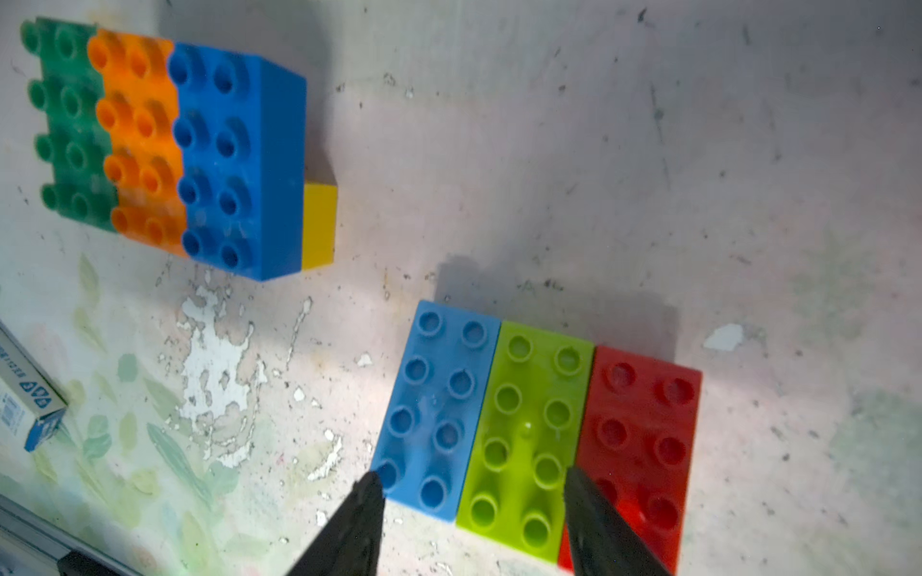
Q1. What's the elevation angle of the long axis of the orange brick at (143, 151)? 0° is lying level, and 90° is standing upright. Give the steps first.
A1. Ends: upper (128, 27); lower (154, 256)
Axis, lower to upper (right, down, forward): (0.19, -0.93, -0.30)
Up: (-0.28, 0.22, -0.93)
Result: 1°

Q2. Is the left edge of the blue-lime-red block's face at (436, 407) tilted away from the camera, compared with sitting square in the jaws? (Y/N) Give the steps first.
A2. Normal (right, down, forward): (-0.19, -0.24, -0.95)
Line between the fingertips: (1.00, 0.01, -0.02)
Result: Y

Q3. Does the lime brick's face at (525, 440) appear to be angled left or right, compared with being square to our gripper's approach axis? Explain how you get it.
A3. Normal (right, down, forward): (-0.18, -0.21, -0.96)
Fingers: (0.02, -0.42, 0.91)
Result: left

